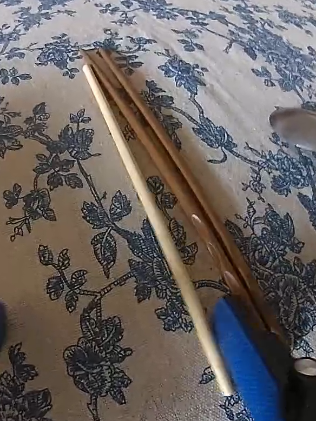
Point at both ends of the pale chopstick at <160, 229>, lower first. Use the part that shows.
<229, 395> and <84, 65>

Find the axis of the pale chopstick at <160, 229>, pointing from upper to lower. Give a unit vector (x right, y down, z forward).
(0.37, 0.81, -0.45)

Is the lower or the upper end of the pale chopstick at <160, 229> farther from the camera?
Upper

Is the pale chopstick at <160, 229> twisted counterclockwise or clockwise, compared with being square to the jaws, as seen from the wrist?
CCW

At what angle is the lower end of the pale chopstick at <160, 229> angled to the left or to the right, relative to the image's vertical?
Right by 24 deg

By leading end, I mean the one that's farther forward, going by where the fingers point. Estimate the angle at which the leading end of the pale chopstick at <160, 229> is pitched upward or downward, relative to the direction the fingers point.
Up by 43 deg

